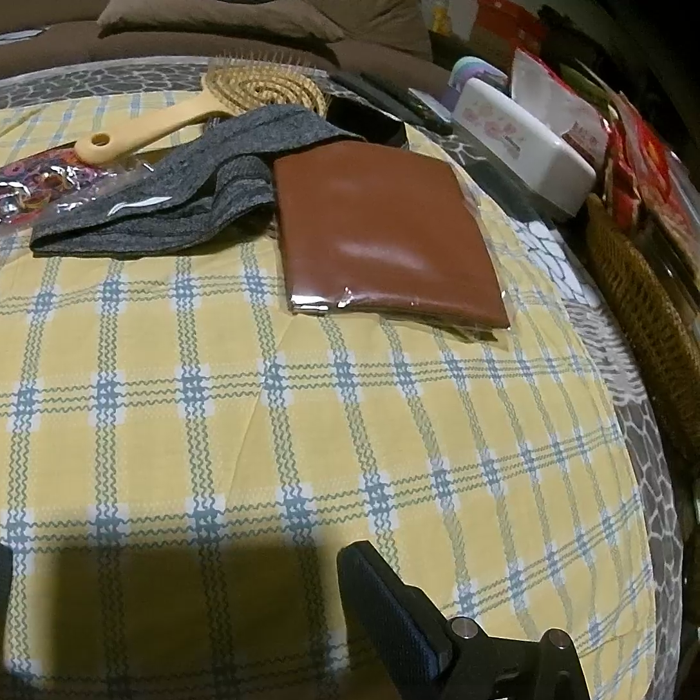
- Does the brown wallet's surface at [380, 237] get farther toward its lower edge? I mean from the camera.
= No
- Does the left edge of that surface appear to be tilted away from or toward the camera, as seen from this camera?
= Toward
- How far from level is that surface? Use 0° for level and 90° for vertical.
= 16 degrees
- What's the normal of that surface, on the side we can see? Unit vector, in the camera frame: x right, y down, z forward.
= x=0.28, y=-0.38, z=-0.88
